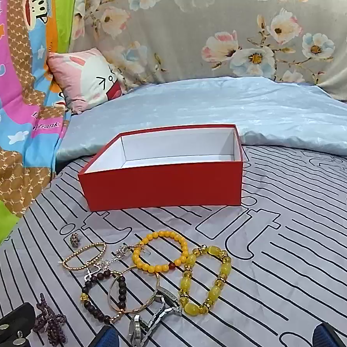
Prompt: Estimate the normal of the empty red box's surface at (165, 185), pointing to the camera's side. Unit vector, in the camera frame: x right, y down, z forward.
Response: [-0.15, 0.47, -0.87]

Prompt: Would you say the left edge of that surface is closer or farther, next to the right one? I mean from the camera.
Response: Farther.

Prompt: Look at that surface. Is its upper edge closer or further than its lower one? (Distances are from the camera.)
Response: Closer.

